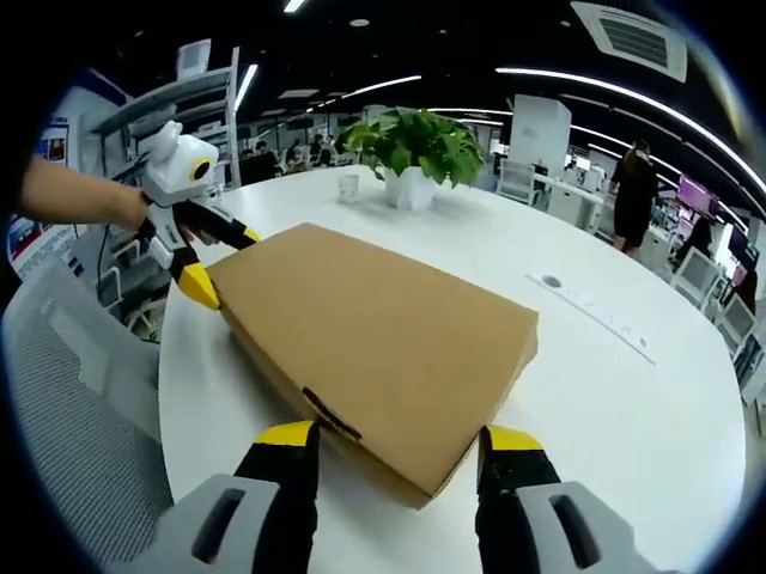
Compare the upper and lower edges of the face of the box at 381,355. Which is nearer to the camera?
lower
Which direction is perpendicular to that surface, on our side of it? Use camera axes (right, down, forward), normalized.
[-0.03, -0.83, -0.56]
